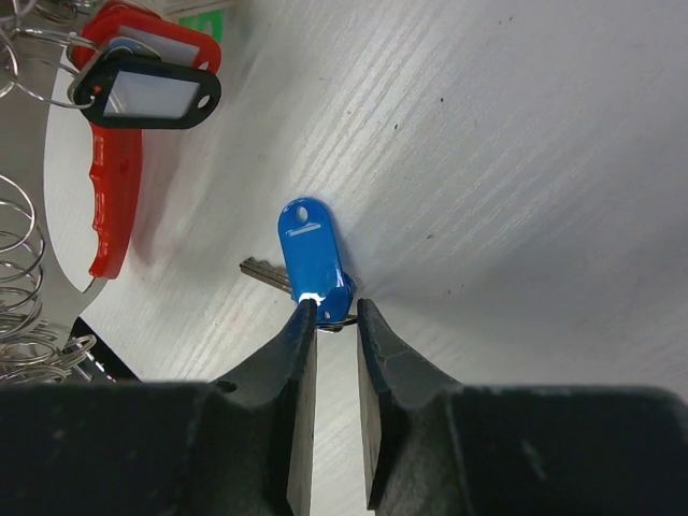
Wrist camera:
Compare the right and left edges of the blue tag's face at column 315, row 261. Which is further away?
The left edge
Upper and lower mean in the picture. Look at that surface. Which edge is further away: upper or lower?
The lower edge
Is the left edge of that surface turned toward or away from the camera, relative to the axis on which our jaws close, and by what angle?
20° away from the camera
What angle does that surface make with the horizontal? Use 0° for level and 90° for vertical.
7°
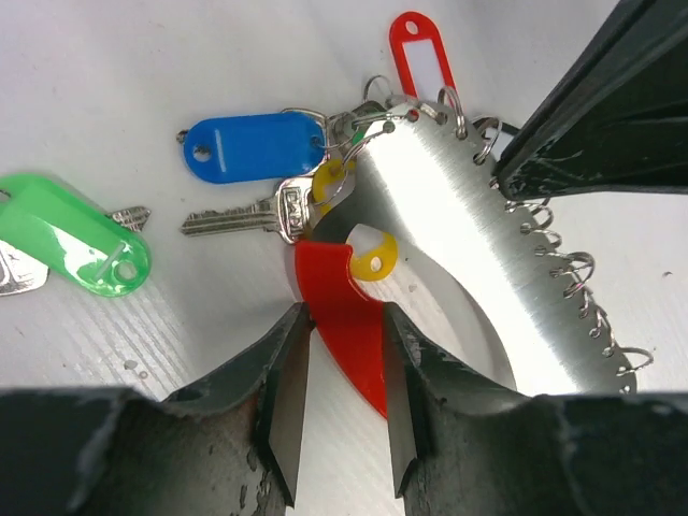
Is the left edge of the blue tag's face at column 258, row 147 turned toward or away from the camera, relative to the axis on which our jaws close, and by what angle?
18° toward the camera
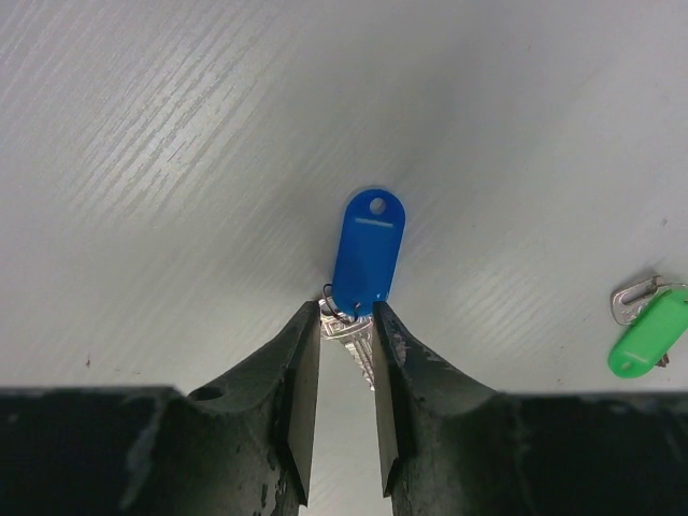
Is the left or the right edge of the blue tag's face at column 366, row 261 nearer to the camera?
The left edge
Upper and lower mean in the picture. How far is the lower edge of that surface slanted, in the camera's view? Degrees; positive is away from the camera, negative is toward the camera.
18
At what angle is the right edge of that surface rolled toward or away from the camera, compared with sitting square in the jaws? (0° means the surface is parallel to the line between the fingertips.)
6° away from the camera
